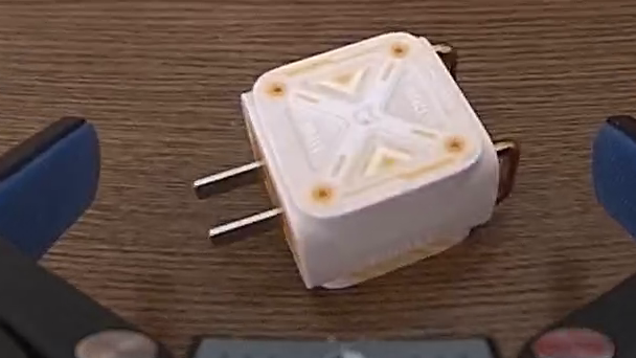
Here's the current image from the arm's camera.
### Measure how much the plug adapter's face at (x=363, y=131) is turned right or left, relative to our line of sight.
Left by 2 degrees.

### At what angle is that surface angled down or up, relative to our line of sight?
Up by 36 degrees.

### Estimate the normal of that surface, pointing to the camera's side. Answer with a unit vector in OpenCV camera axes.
[-0.08, -0.53, -0.84]

